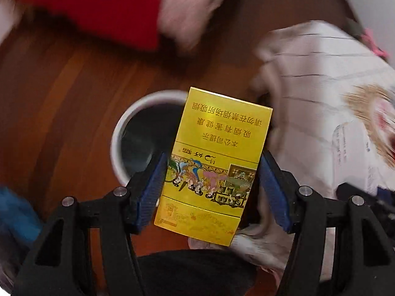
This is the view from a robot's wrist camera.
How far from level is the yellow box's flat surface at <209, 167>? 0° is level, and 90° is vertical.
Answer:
21 degrees
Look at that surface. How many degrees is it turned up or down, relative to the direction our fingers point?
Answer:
28 degrees up
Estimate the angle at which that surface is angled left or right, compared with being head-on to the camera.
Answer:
8 degrees left
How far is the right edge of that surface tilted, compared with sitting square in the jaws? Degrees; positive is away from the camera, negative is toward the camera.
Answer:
-8
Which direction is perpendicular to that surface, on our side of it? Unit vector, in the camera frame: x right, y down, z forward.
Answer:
(-0.20, 0.01, -0.98)
